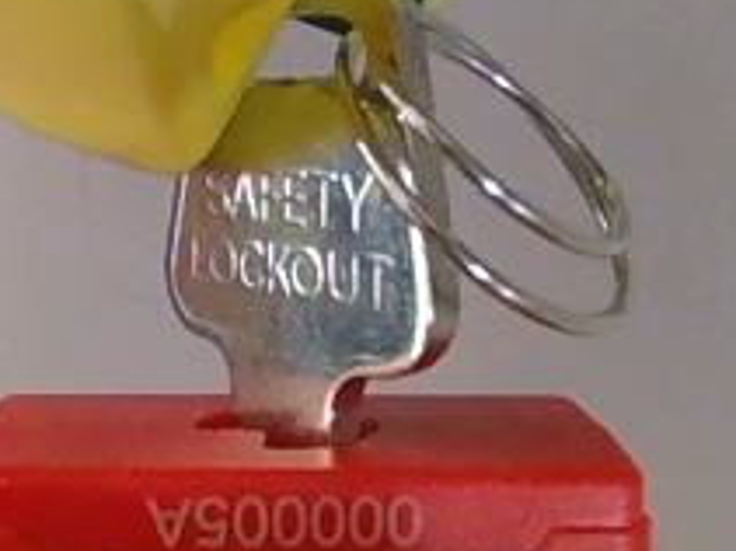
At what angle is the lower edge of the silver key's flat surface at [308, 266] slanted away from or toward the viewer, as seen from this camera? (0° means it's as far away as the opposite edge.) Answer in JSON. {"direction": "toward", "degrees": 3}
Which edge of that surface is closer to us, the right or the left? Right
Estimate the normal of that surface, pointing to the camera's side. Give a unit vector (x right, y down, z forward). (-0.26, -0.05, -0.97)
